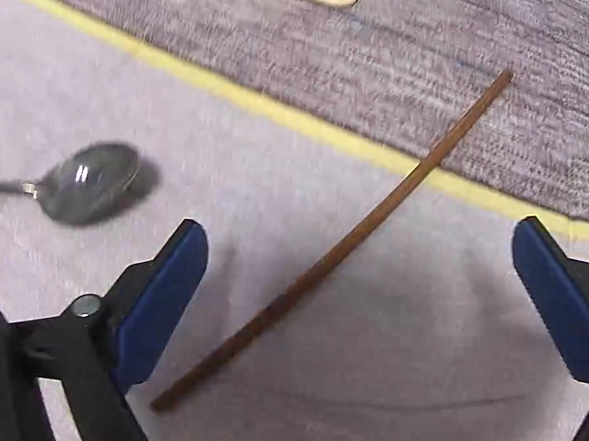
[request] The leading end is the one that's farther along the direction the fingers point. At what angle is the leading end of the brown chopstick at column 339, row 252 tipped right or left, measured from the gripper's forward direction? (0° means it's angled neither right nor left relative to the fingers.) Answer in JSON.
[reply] {"direction": "right", "degrees": 43}
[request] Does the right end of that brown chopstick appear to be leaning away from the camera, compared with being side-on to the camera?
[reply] Yes.
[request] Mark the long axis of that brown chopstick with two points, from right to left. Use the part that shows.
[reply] column 511, row 72 and column 154, row 410
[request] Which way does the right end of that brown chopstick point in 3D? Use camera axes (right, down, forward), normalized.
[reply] [0.72, -0.61, 0.34]
